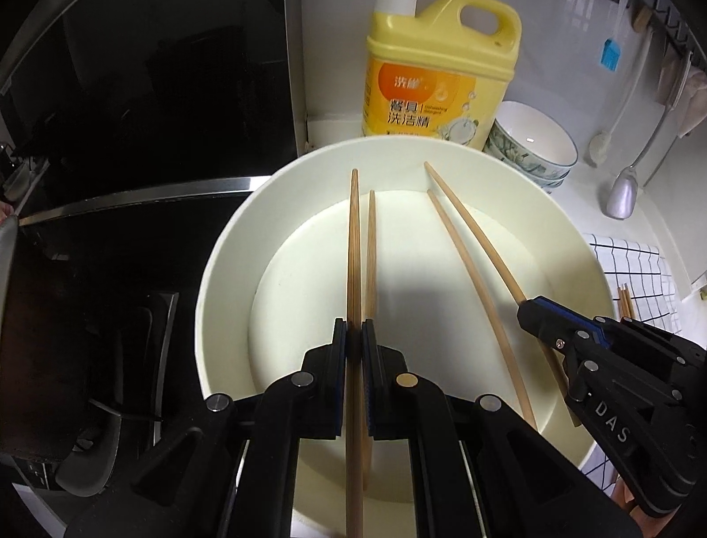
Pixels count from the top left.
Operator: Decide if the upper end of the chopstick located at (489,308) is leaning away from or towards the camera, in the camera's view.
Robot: Away.
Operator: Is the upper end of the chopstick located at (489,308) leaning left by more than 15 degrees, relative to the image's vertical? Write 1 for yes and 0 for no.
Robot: 1
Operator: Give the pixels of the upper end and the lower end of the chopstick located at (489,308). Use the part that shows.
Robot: (428,189) and (532,431)
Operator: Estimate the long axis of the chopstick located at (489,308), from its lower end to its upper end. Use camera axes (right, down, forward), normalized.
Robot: x=-0.26, y=-0.85, z=0.45
